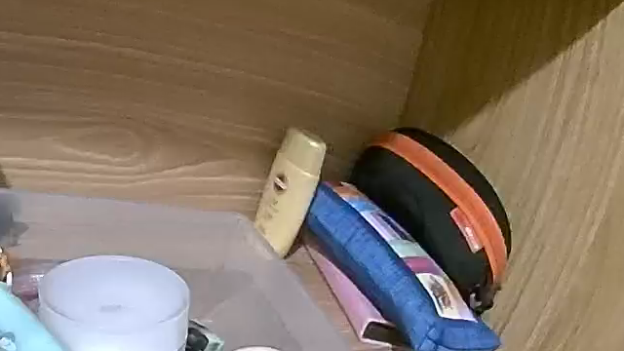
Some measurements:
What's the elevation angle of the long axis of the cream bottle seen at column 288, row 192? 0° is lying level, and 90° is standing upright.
88 deg

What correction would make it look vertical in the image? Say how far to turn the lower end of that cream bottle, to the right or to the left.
turn it 17 deg right

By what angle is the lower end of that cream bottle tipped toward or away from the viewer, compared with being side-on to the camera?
17 deg away

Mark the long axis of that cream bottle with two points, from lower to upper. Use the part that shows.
column 268, row 252 and column 306, row 131

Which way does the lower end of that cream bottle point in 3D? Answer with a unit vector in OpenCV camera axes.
(-0.34, 0.91, 0.25)

